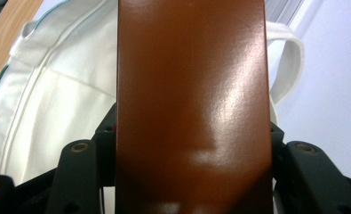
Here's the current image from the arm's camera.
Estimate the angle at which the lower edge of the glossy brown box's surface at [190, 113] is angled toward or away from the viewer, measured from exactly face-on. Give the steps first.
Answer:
Normal (right, down, forward): x=0.05, y=-0.07, z=-1.00
Result: 2 deg toward
